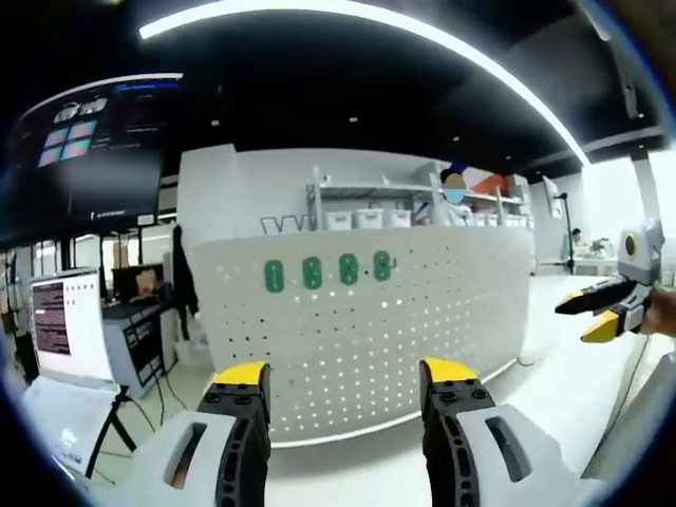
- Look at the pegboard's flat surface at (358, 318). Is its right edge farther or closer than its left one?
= Farther.
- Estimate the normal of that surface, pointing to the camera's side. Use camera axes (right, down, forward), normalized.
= [0.23, -0.01, -0.97]
